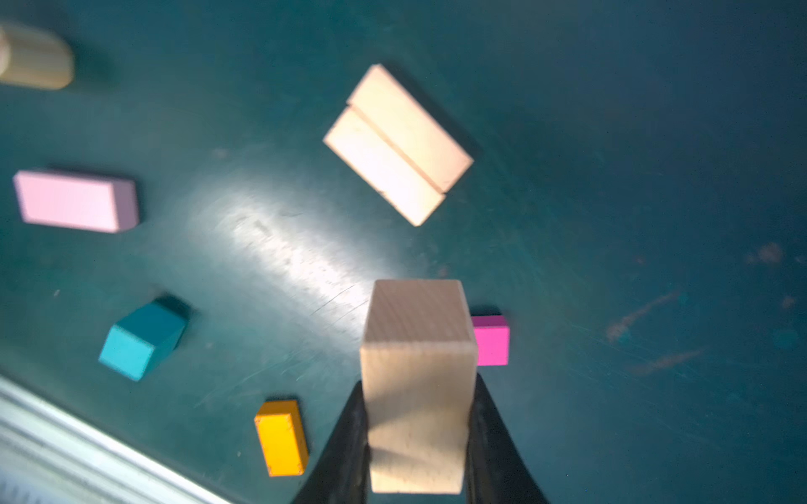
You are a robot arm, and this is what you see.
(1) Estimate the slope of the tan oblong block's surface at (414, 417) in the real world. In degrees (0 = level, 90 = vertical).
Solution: 6°.
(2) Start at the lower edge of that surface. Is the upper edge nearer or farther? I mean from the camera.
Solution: Nearer.
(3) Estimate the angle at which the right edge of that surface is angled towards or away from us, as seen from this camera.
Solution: 2° towards.
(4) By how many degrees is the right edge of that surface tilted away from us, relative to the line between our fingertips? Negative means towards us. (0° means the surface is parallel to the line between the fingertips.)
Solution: -3
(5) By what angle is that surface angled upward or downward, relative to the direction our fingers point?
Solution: 5° up.
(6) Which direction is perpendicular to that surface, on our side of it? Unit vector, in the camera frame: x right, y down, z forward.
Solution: x=-0.05, y=0.42, z=-0.90
